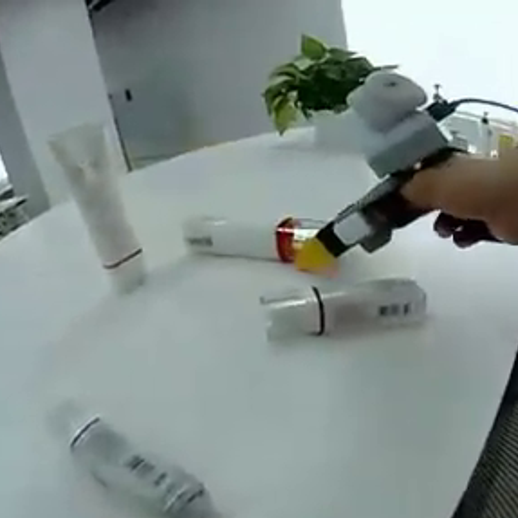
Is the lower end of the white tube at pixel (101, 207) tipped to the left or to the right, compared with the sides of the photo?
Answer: to the right
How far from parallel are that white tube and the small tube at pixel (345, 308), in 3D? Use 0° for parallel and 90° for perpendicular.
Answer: 90°
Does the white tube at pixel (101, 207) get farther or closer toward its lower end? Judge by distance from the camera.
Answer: farther
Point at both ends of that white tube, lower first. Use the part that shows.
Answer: (134, 287) and (71, 128)
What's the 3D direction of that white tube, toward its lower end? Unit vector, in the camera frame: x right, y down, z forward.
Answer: (0.17, 0.89, 0.41)
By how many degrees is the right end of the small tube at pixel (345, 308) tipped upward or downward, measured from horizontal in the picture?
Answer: upward by 9°
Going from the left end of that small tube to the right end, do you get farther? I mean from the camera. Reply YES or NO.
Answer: YES
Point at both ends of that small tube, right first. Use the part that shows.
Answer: (425, 298) and (266, 323)
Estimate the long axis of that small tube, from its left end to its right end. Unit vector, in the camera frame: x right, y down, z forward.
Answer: (0.98, -0.21, 0.07)
